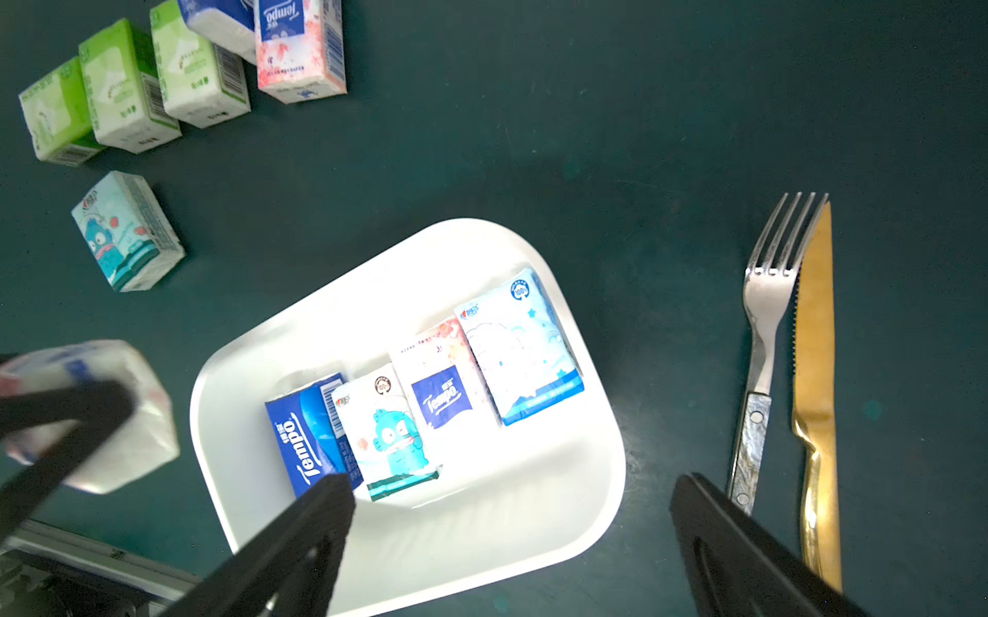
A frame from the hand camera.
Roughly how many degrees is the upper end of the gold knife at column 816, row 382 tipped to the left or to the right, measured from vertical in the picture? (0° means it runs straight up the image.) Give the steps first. Ends: upper column 811, row 204; lower column 822, row 585
Result: left by 2°
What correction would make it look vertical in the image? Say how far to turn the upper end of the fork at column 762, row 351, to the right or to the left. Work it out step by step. Ends: upper column 786, row 192; lower column 738, row 510
Result: turn it left by 8°
